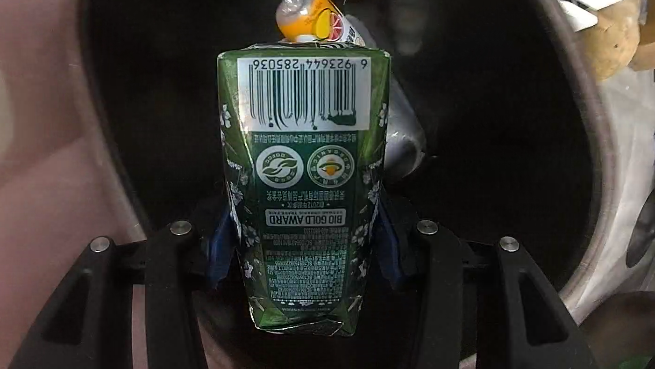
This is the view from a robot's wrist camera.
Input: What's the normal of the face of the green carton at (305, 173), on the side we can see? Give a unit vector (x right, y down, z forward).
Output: [0.04, 0.42, -0.90]
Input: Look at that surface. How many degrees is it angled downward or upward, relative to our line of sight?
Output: 23 degrees downward
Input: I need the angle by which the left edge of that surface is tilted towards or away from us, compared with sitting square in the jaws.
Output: 3 degrees away from us
